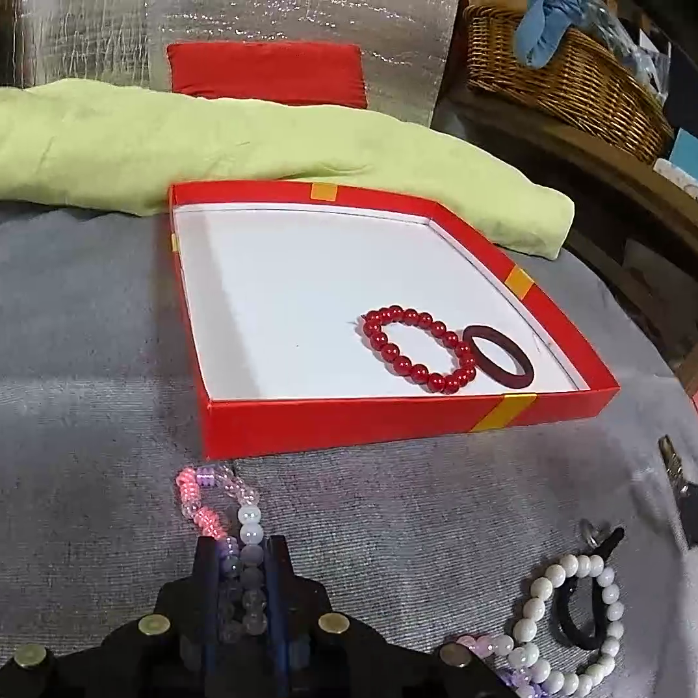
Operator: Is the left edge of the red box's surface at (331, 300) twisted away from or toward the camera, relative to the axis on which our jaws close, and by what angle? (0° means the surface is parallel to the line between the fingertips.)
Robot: 3° toward
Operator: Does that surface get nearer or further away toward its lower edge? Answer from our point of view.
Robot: nearer
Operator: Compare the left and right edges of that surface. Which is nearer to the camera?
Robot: left
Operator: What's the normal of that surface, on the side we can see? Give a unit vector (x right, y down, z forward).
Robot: (0.26, -0.76, -0.59)
